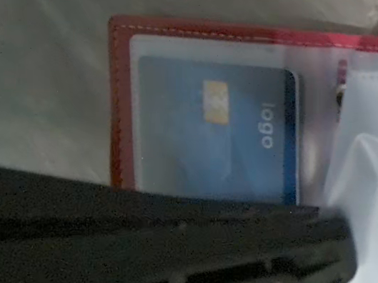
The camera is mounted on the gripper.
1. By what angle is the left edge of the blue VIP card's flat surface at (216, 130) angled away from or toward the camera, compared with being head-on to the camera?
45 deg away from the camera.
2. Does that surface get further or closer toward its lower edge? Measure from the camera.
Further.
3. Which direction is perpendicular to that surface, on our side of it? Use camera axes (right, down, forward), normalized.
(-0.73, 0.19, -0.66)
